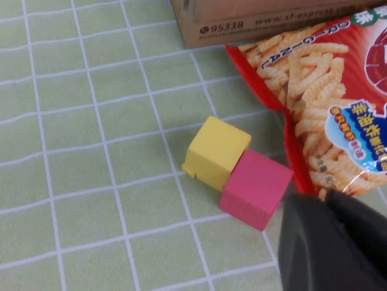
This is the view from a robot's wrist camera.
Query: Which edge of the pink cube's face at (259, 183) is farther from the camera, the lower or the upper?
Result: upper
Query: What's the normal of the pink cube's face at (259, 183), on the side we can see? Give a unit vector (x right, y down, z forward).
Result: [0.05, -0.49, -0.87]
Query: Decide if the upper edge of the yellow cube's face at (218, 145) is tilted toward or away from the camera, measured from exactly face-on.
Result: away
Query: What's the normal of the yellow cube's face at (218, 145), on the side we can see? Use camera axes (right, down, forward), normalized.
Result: [0.07, -0.50, -0.87]
